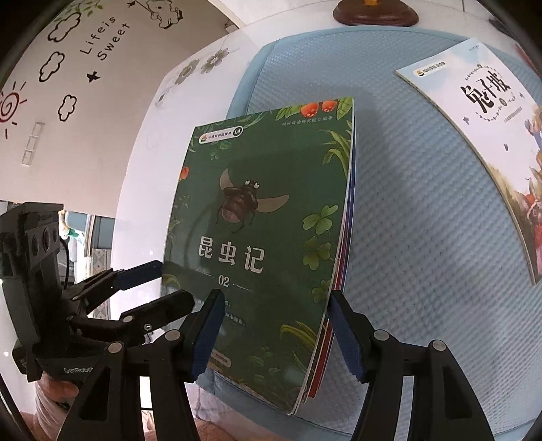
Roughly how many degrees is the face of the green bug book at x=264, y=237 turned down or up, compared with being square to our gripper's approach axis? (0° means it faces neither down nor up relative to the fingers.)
21 degrees up
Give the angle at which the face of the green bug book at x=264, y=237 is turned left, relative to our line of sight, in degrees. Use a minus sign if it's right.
31
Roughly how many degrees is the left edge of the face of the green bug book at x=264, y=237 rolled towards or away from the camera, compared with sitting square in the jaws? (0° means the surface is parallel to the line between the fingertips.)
29 degrees away
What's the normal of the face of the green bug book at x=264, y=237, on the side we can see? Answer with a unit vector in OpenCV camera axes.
[-0.49, -0.17, -0.86]
